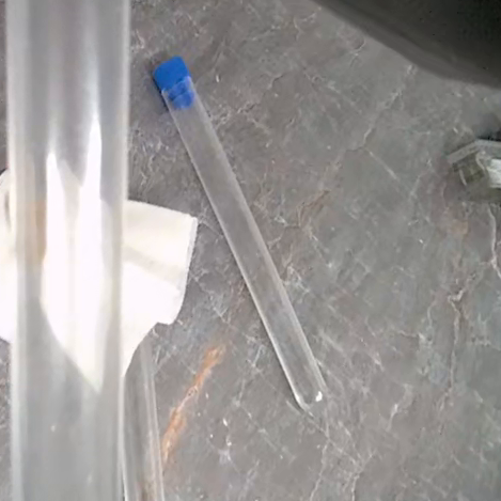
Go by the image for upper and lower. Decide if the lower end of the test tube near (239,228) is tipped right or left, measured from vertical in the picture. Right.
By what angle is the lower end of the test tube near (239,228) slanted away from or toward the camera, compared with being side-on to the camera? 6° toward the camera.
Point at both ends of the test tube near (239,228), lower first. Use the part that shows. (317,405) and (166,61)
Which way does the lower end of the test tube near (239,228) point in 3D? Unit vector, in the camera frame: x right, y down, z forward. (0.41, 0.91, -0.08)
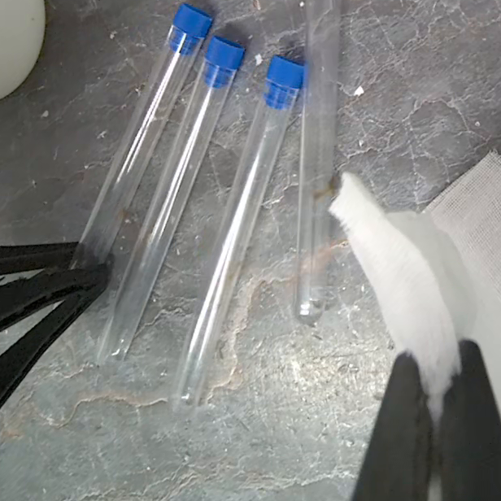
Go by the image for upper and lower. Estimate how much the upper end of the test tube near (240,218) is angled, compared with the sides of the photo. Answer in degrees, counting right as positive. 17
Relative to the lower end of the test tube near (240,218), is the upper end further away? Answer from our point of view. No.
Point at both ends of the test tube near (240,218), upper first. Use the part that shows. (289,59) and (180,408)
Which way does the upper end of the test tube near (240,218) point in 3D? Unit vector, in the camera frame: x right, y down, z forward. (0.26, -0.88, -0.40)
